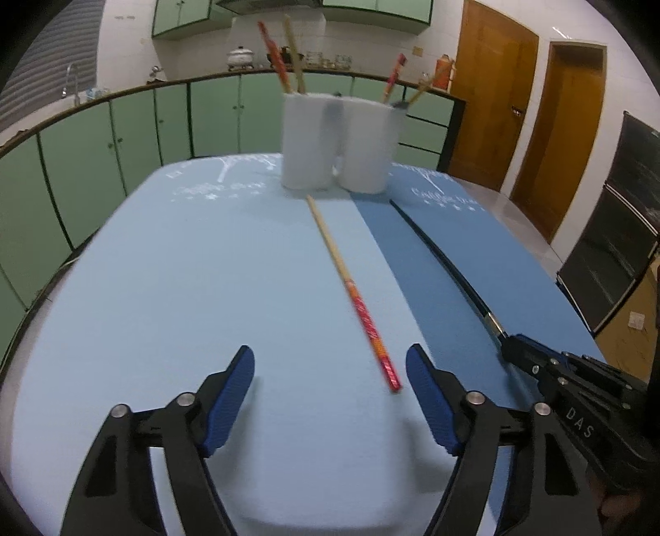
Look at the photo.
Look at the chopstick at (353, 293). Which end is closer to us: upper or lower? Lower.
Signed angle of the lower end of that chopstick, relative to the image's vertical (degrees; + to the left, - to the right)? -25
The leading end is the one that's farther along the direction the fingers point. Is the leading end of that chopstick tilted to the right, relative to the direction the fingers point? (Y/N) N
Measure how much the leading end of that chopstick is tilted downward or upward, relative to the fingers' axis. Up by 29 degrees.
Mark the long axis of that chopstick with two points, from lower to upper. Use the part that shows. (397, 391) and (307, 195)
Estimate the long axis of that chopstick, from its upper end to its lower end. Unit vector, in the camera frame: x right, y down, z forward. [0.27, 0.65, -0.71]
